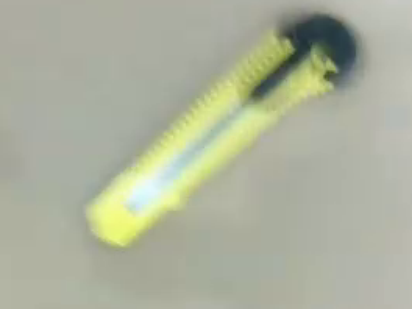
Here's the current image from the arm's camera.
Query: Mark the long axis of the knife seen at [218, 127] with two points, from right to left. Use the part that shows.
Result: [342, 19] and [94, 234]
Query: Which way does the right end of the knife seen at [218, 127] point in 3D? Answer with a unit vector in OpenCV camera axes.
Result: x=0.76, y=-0.65, z=-0.05
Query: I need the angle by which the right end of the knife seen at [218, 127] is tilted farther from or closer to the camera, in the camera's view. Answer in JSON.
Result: {"direction": "none", "degrees": 0}
